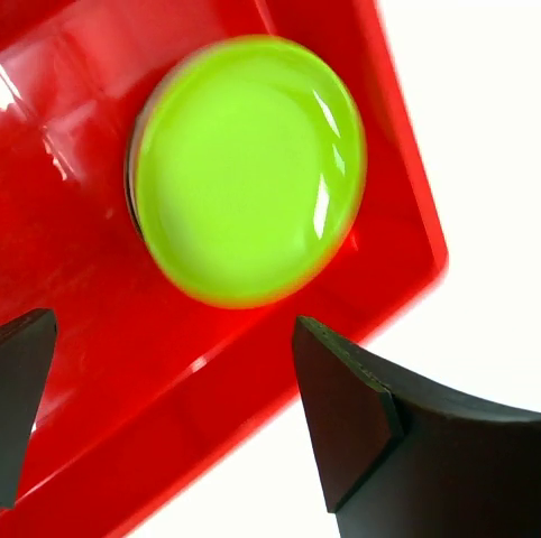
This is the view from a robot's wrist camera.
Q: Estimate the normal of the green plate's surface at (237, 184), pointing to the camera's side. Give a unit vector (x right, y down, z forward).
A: [0.49, 0.30, -0.82]
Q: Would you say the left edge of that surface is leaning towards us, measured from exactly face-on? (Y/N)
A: Y
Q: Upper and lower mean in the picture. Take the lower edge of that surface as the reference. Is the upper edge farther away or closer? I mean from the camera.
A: closer
